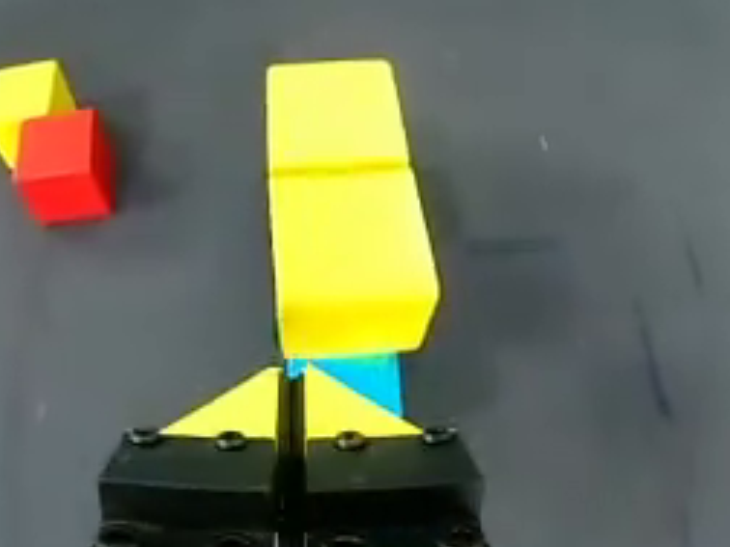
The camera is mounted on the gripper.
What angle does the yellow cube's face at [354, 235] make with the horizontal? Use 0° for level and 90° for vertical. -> 2 deg
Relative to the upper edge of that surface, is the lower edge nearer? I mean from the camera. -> yep
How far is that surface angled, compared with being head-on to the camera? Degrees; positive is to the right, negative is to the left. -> 3
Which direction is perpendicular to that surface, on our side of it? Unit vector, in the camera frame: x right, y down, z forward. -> [0.05, -0.42, -0.91]
